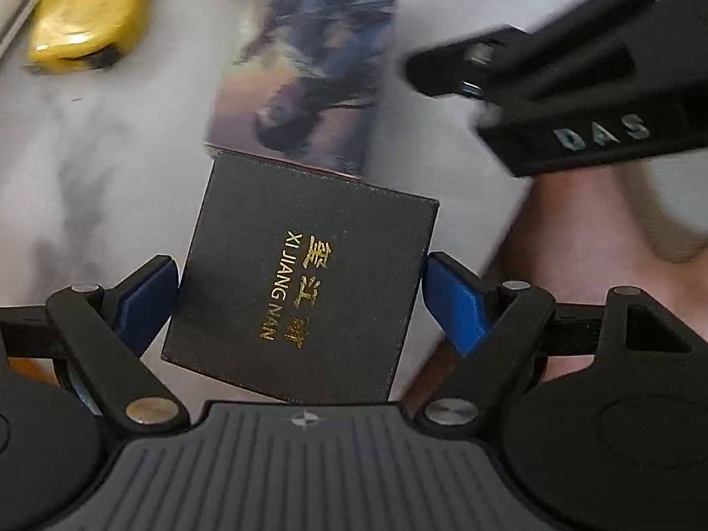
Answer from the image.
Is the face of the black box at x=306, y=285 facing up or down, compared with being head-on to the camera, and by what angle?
2° down

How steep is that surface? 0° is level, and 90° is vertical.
6°

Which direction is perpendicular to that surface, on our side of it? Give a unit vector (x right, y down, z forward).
x=-0.05, y=-0.01, z=-1.00

